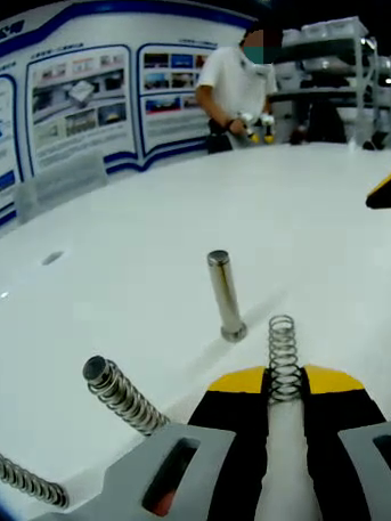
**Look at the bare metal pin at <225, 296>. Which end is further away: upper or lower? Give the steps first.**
Ends: upper <215, 250>; lower <236, 341>
Axis, lower to upper (right, down, forward): (-0.22, -0.84, -0.50)
Result: the lower end

